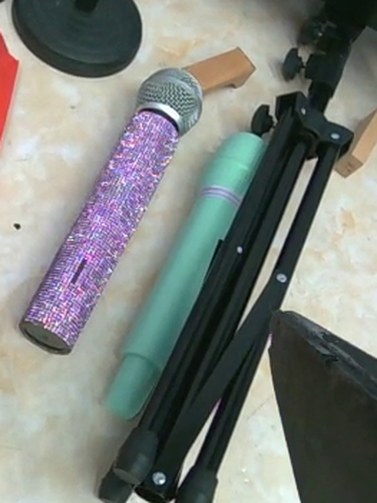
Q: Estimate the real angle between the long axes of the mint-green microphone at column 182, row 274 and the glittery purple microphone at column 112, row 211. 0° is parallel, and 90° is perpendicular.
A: 3°
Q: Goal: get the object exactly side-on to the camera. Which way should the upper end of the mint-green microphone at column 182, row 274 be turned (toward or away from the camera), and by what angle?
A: turn it 29° toward the camera
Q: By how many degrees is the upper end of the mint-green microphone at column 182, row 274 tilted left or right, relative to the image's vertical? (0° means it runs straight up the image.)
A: 25° right
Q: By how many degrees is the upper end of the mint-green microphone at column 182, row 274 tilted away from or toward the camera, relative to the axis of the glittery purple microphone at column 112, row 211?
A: 2° toward the camera
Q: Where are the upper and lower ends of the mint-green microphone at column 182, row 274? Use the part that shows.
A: column 248, row 132 and column 116, row 414
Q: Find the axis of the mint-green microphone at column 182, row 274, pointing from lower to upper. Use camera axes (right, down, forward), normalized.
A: x=0.37, y=-0.79, z=0.49
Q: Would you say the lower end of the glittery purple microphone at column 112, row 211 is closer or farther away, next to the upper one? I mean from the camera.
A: closer
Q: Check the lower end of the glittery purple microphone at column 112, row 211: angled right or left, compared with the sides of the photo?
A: left
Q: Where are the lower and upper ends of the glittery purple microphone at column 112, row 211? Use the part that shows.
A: column 42, row 348 and column 184, row 70
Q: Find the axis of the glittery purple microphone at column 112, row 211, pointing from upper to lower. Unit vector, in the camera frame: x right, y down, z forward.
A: x=-0.33, y=0.79, z=-0.51
